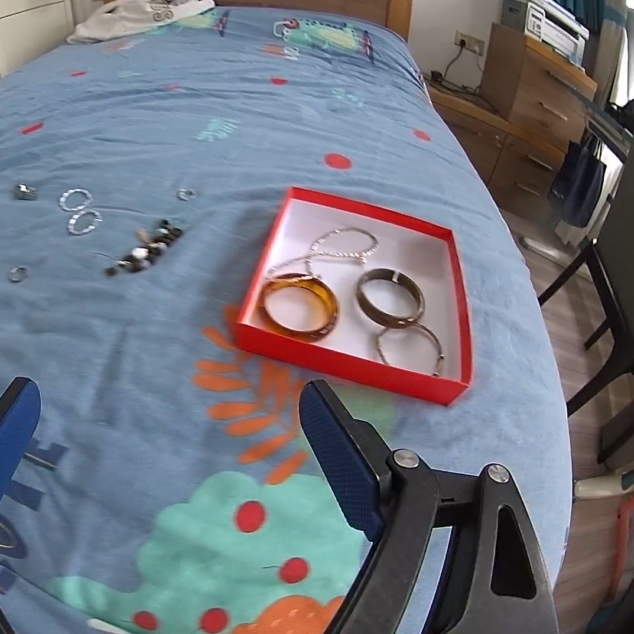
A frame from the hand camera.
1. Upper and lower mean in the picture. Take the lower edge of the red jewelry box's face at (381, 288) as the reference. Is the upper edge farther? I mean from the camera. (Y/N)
Y
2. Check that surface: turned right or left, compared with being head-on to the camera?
right
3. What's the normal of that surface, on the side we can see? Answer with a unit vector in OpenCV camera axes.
x=0.20, y=-0.60, z=-0.77
